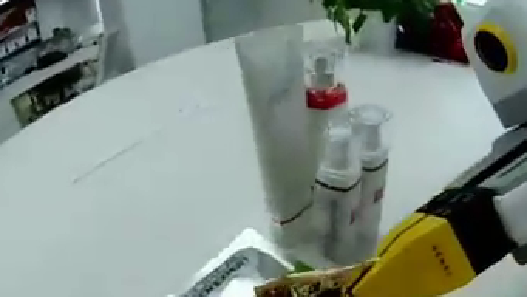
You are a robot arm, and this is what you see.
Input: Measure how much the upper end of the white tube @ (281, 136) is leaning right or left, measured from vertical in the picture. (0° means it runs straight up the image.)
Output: 8 degrees left.
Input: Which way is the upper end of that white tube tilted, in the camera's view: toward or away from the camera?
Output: Toward the camera.
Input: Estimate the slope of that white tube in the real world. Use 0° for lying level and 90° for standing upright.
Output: 87 degrees.
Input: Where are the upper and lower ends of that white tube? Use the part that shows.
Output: (267, 29) and (297, 244)
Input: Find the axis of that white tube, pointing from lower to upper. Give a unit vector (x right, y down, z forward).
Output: (-0.16, -0.87, -0.47)
